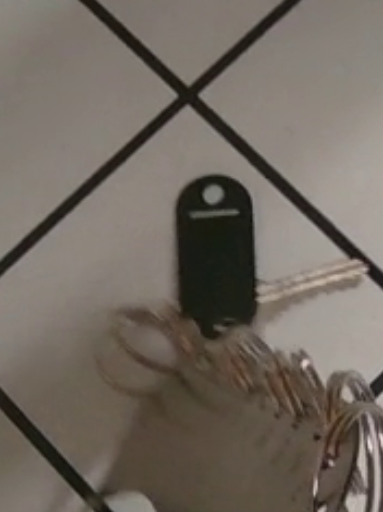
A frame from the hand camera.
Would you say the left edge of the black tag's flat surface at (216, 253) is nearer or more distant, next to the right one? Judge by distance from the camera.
More distant.
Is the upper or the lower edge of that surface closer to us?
Lower.
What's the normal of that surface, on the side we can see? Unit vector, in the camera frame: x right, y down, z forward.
x=-0.16, y=-0.31, z=-0.94
